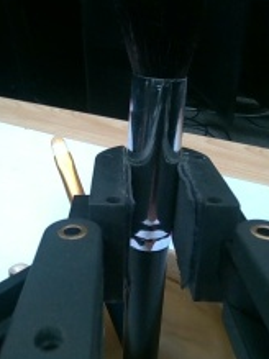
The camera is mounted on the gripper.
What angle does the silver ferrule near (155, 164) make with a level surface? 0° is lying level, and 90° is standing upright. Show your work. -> Ends: upper (158, 76); lower (152, 250)
Axis, lower to upper (right, down, forward): [0.01, -0.94, -0.34]
Up: [-0.06, -0.81, -0.59]
Result: 73 degrees
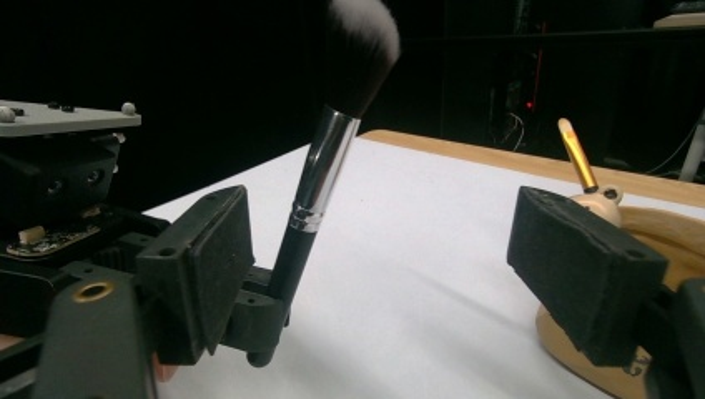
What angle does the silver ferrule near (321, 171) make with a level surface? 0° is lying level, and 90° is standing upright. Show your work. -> Ends: upper (341, 112); lower (301, 230)
Axis, lower to upper (right, down, forward): [0.34, -0.89, -0.31]
Up: [-0.13, -0.87, -0.48]
Result: 61 degrees
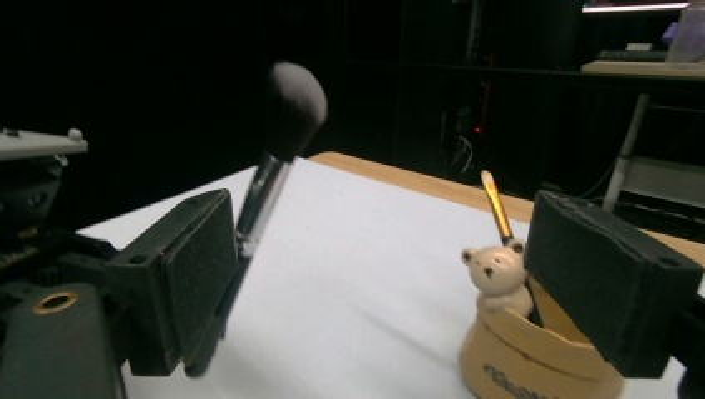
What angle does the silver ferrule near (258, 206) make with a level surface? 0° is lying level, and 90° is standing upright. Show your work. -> Ends: upper (277, 157); lower (239, 256)
Axis, lower to upper (right, down, forward): [0.40, -0.90, -0.19]
Up: [-0.04, -0.89, -0.45]
Result: 61 degrees
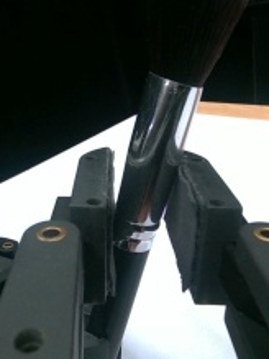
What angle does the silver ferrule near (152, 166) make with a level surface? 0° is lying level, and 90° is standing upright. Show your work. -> Ends: upper (176, 79); lower (128, 250)
Axis, lower to upper (right, down, forward): [0.25, -0.91, -0.34]
Up: [-0.21, -0.87, -0.45]
Result: 63 degrees
